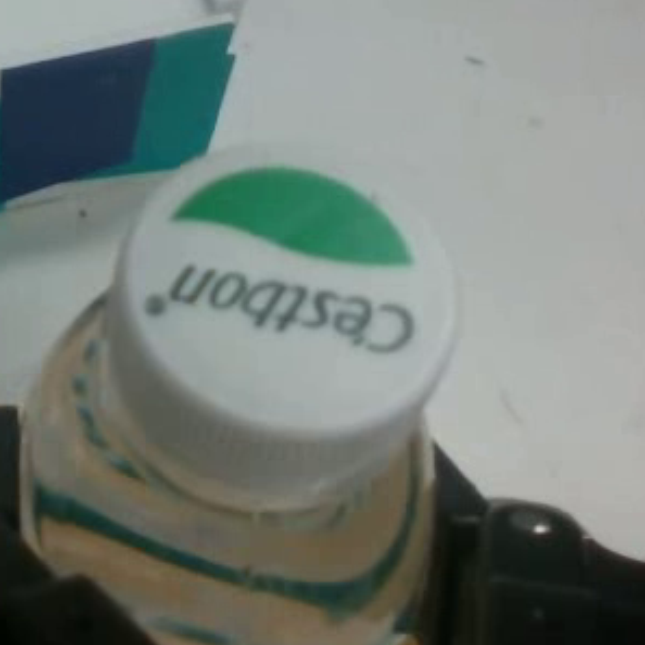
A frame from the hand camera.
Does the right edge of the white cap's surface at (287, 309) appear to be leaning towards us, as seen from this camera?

No

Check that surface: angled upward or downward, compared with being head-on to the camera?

Up

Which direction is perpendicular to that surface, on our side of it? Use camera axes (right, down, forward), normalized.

[0.16, -0.57, -0.80]

